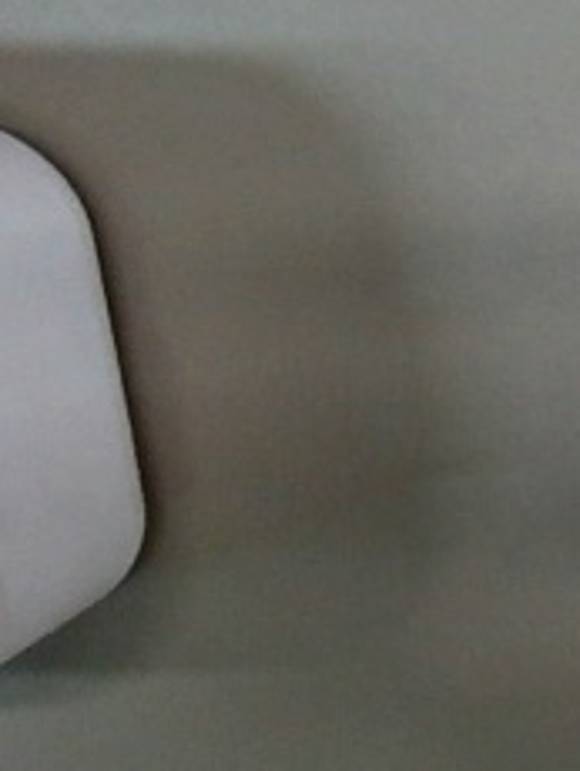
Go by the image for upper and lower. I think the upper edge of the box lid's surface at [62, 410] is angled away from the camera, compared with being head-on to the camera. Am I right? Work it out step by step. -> Normal (right, down, forward): x=0.93, y=-0.10, z=-0.36
Result: yes
